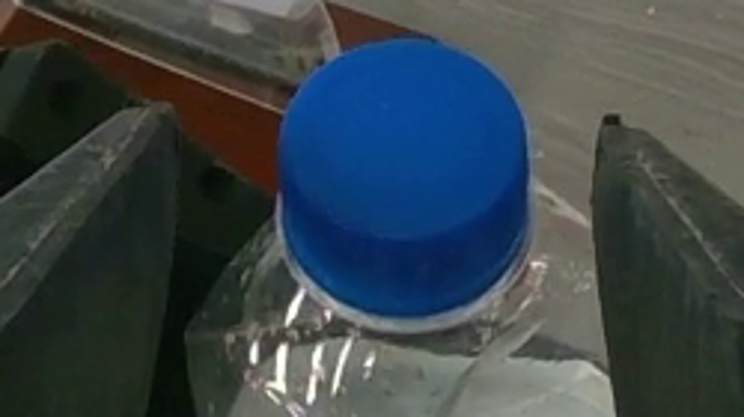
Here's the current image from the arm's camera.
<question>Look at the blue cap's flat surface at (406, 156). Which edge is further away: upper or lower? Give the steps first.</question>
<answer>Normal (right, down, forward): (-0.10, -0.41, -0.91)
Result: Upper</answer>
